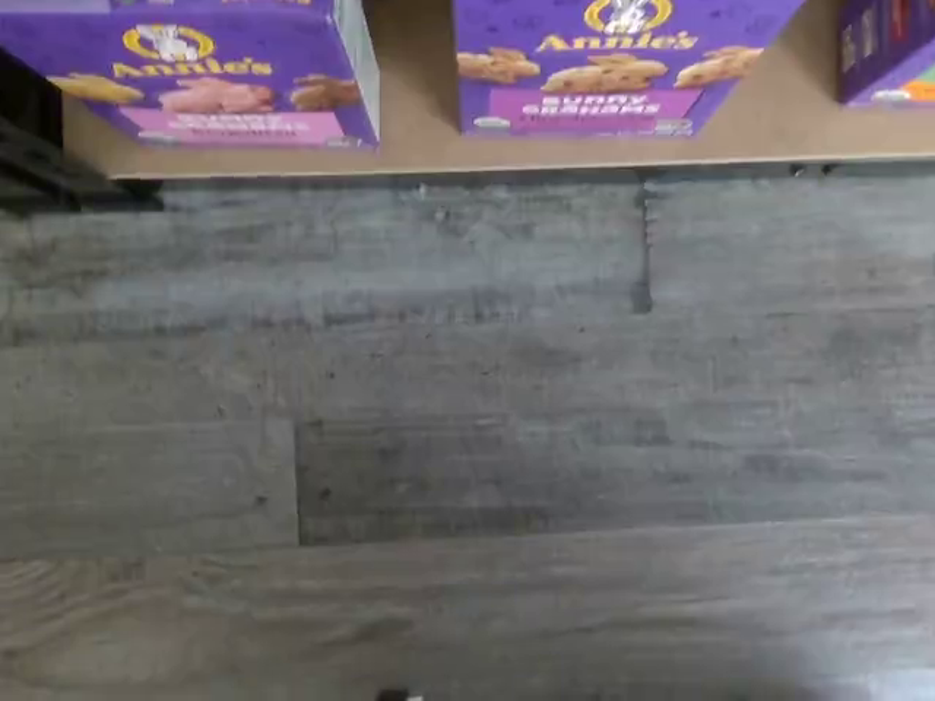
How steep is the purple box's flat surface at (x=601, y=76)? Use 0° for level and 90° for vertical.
89 deg.
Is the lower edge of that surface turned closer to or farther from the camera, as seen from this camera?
Farther.
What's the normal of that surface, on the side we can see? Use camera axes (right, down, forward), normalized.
[0.00, 1.00, -0.06]
